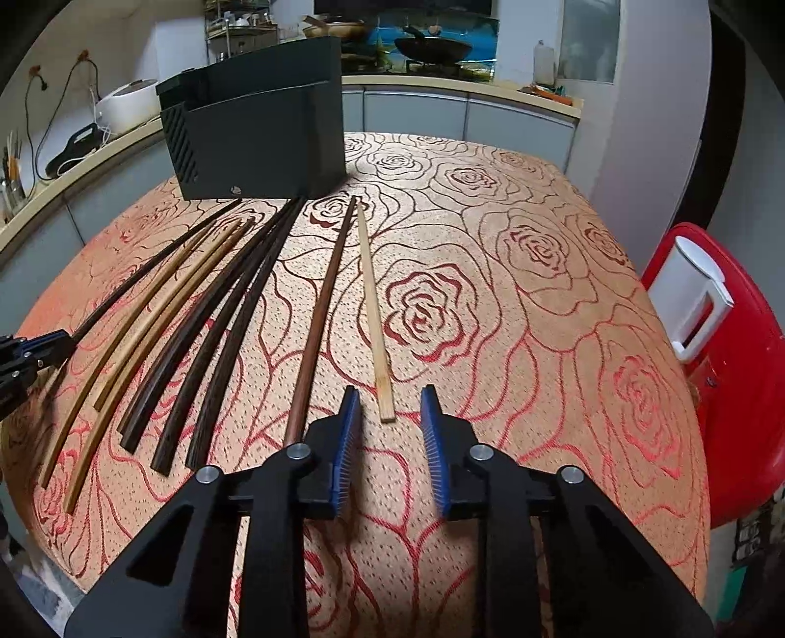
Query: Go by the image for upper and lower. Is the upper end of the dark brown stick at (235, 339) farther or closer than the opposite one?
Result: Farther.
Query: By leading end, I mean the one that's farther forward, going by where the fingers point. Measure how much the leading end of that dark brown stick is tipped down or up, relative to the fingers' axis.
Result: 33 deg up.
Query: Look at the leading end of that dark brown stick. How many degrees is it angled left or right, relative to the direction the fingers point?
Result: 1 deg right.
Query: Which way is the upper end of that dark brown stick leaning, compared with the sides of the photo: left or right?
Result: Right.
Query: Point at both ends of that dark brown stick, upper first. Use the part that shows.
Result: (295, 214) and (194, 470)
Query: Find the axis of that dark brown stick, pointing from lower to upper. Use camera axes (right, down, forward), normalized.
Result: (0.01, -0.74, 0.68)
